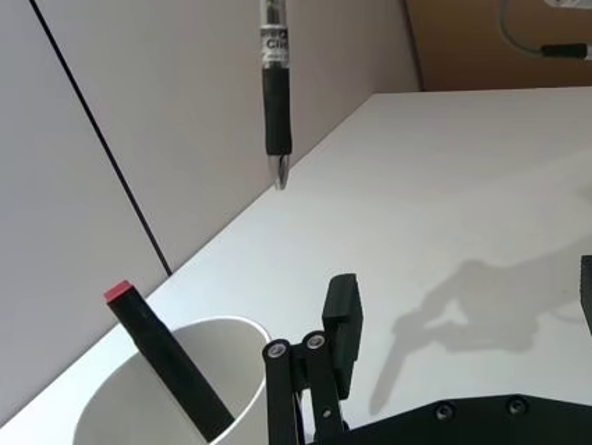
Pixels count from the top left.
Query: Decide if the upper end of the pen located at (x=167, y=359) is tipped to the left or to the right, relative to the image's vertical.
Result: Left
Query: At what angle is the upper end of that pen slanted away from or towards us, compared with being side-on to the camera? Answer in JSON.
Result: {"direction": "towards", "degrees": 6}
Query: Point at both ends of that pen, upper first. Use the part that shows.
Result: (x=114, y=287) and (x=222, y=432)
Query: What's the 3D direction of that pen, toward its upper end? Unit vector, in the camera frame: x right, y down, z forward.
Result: [-0.59, -0.81, -0.06]
